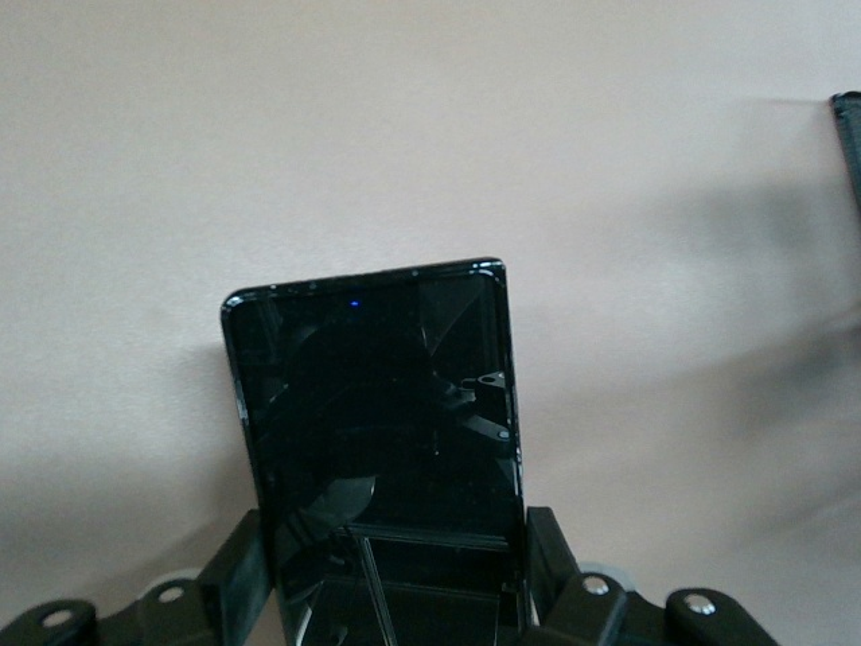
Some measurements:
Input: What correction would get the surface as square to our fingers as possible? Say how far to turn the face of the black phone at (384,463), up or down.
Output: turn it up by 4°
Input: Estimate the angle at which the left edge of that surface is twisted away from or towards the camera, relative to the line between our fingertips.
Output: 0°
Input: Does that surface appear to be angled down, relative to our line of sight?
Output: yes
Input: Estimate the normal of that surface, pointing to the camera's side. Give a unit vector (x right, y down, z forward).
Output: [-0.01, 0.14, -0.99]
